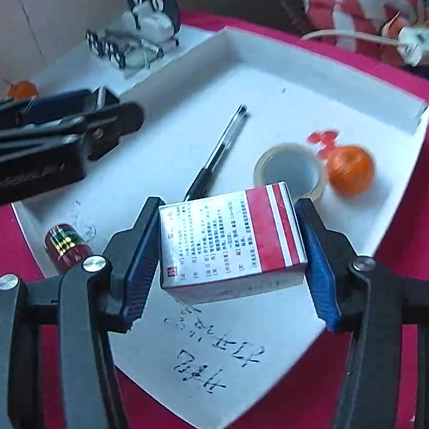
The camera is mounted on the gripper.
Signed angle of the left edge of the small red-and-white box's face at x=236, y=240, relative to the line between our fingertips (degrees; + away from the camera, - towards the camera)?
7

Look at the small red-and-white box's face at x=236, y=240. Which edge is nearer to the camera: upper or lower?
Lower

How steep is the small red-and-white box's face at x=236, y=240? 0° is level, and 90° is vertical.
4 deg

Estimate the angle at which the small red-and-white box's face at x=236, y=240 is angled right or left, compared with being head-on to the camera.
6 deg left

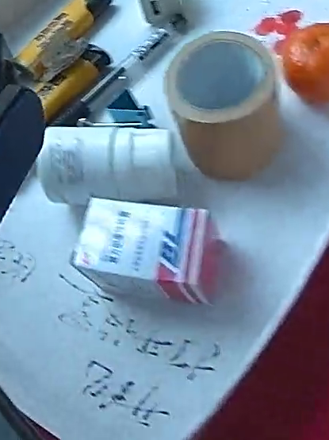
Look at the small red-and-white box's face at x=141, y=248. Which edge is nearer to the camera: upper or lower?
Lower

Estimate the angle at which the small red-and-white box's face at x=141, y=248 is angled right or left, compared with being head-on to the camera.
16 deg left

